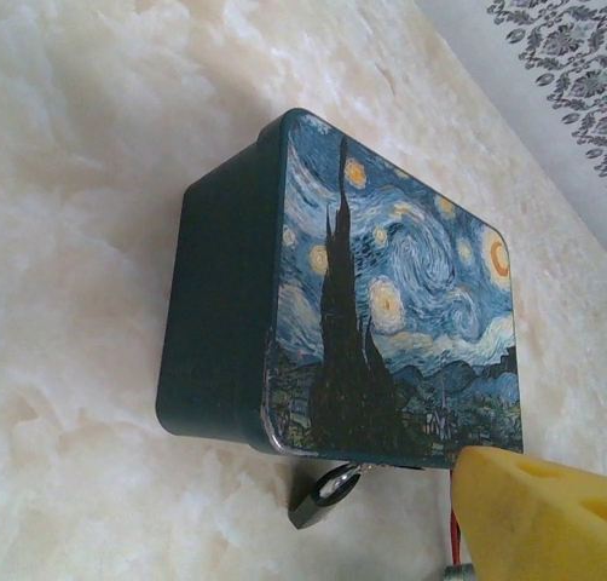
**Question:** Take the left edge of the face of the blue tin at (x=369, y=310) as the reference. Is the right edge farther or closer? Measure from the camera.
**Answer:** farther

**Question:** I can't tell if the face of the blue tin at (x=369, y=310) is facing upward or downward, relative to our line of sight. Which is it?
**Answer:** upward

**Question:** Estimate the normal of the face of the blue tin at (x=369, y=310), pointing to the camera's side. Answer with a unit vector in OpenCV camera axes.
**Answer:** (0.71, -0.18, -0.69)

